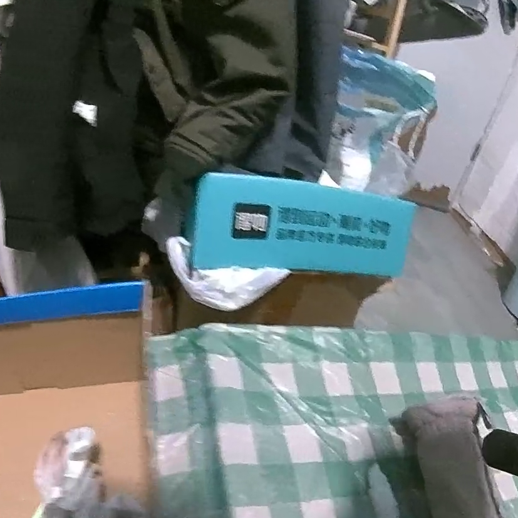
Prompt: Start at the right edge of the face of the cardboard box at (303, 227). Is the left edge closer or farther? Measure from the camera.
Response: Closer

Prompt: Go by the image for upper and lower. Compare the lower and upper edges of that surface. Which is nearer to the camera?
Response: The upper edge

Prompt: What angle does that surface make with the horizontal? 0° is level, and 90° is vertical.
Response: 70 deg

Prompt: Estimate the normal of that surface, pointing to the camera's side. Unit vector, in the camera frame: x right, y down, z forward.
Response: [0.28, 0.28, -0.92]

